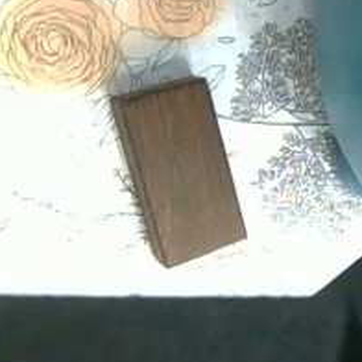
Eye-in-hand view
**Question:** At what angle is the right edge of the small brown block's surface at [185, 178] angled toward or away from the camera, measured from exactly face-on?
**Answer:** 14 deg away.

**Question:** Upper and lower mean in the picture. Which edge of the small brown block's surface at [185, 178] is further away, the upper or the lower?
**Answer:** Lower.

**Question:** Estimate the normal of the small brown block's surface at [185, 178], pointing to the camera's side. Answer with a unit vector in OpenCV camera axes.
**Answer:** x=0.24, y=0.18, z=-0.95

